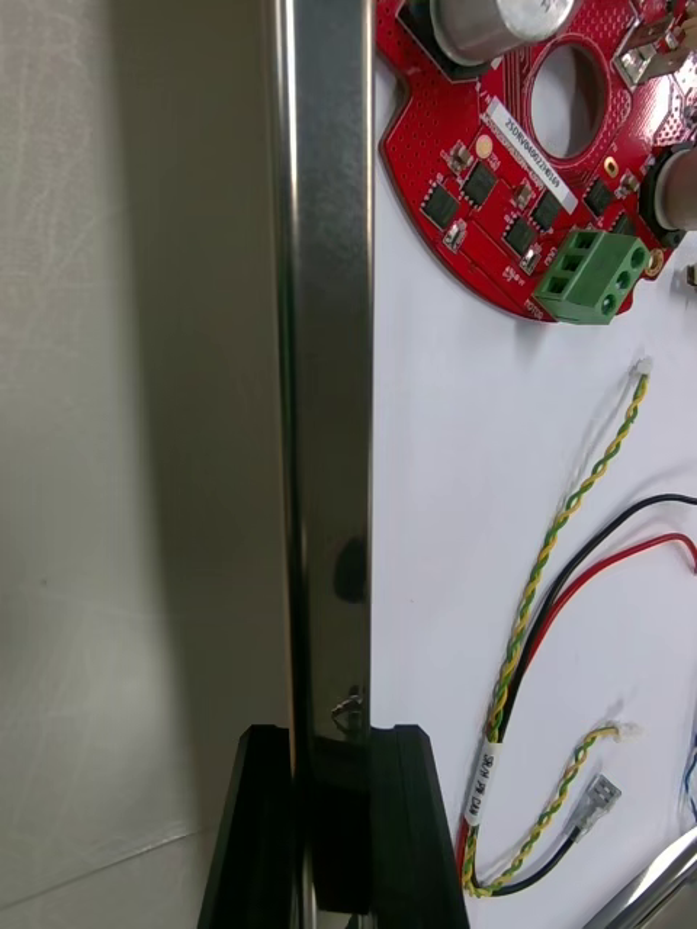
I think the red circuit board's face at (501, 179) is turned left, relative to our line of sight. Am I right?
no
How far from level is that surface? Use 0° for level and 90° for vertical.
3°
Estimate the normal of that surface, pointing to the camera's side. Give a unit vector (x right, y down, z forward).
(0.45, 0.26, -0.86)
